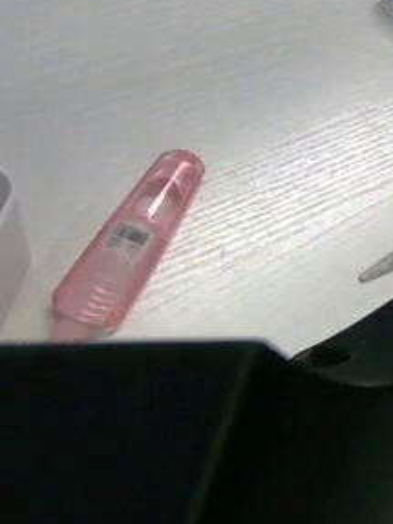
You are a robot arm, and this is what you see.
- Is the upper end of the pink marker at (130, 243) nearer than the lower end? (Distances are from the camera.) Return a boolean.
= false
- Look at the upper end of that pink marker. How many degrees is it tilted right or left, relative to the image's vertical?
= right by 33 degrees
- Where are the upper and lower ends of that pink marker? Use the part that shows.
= (190, 153) and (63, 344)
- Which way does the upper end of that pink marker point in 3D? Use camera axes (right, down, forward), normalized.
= x=0.42, y=-0.84, z=0.34
